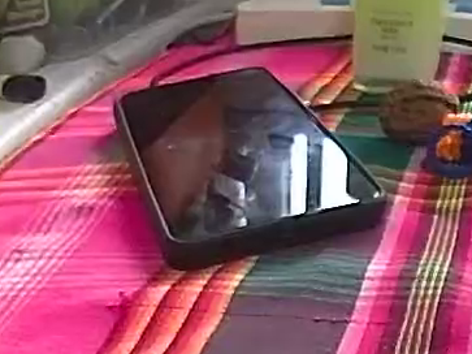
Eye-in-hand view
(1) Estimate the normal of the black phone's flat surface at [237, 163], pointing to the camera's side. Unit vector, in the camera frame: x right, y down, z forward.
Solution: x=-0.08, y=-0.89, z=-0.44
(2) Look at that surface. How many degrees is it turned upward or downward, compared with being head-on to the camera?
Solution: Up by 64°.
